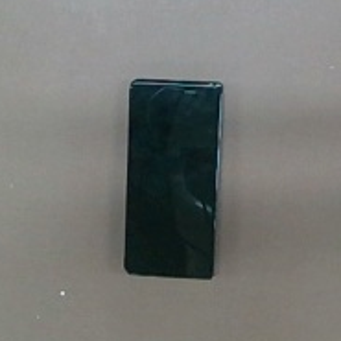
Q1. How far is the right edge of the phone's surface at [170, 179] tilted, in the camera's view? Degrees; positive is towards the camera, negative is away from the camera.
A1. 5

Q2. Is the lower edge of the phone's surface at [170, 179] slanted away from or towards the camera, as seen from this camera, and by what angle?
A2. away from the camera by 14°

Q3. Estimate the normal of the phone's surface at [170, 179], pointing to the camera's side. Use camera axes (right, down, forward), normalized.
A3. x=-0.08, y=0.23, z=-0.97

